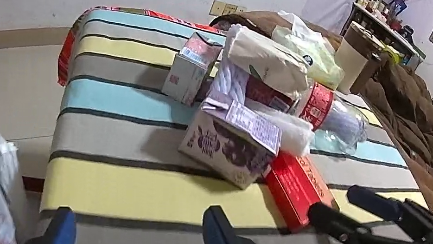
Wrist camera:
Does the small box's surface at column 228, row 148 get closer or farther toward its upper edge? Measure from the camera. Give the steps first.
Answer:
Normal (right, down, forward): [-0.23, 0.48, -0.85]
Result: closer
